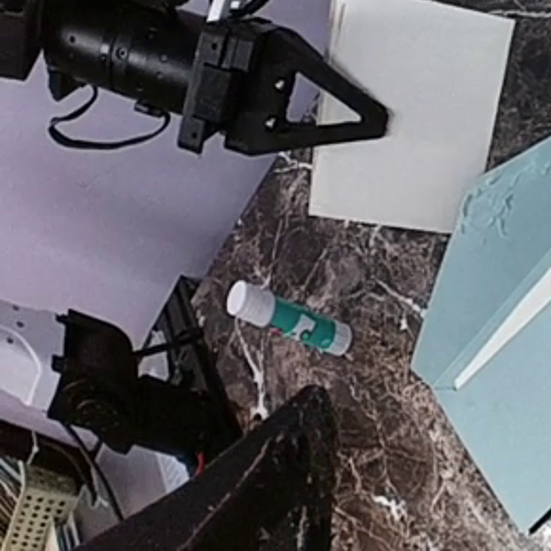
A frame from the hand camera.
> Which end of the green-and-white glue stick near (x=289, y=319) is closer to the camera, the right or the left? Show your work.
Ends: right (x=350, y=343); left (x=228, y=293)
Axis, left to right (right, down, forward): [0.81, 0.36, 0.47]
Result: left
